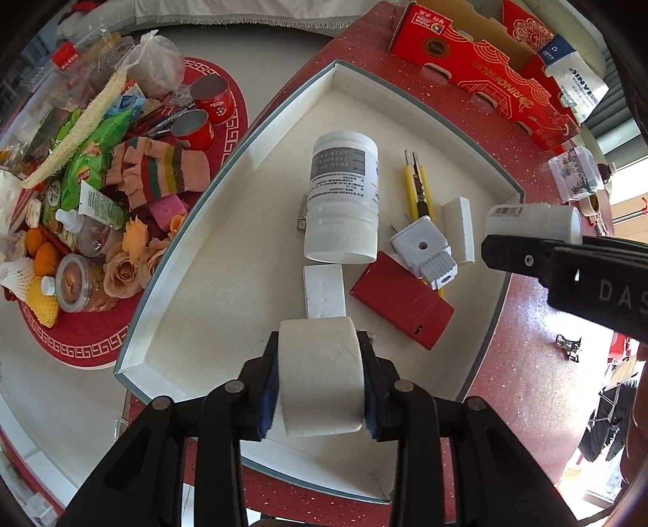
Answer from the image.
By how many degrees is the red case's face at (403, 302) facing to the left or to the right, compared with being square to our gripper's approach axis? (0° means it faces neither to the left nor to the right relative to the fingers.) 2° left
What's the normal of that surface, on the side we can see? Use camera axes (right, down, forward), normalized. [0.00, -0.12, -0.99]
